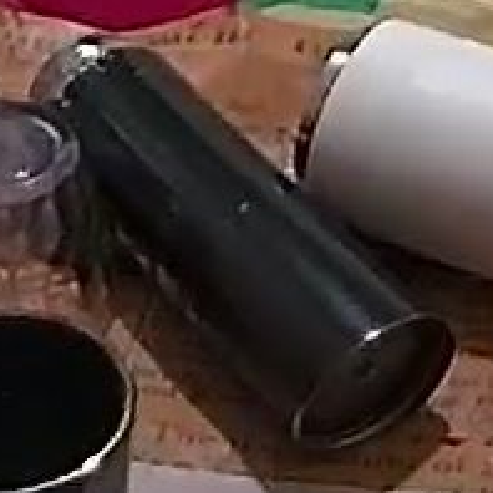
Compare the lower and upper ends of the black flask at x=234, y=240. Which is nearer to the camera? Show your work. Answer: Ends: upper x=72, y=47; lower x=400, y=428
Axis, lower to upper (right, down, forward): (-0.51, -0.62, 0.59)
Result: lower
